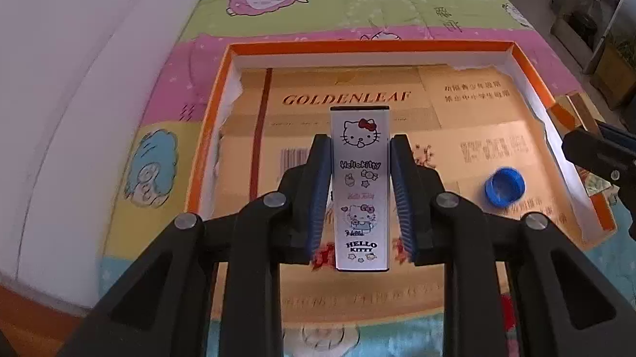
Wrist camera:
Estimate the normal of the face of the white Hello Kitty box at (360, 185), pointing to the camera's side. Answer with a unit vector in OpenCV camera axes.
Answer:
x=-0.10, y=0.09, z=-0.99
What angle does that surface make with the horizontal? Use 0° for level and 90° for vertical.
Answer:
32°
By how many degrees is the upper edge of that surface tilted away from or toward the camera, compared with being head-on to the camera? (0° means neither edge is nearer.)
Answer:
Toward by 7°
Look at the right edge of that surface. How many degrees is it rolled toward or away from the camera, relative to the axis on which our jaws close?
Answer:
Away by 2°
